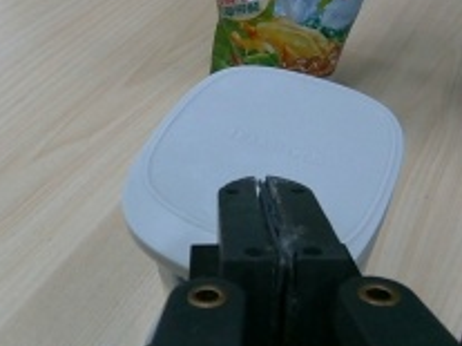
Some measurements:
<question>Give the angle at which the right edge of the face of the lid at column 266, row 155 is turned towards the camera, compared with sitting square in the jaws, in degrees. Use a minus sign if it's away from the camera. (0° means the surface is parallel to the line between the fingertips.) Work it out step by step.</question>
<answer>Normal (right, down, forward): x=0.00, y=-0.66, z=-0.75
Line between the fingertips: x=1.00, y=0.00, z=0.02
Result: 1</answer>
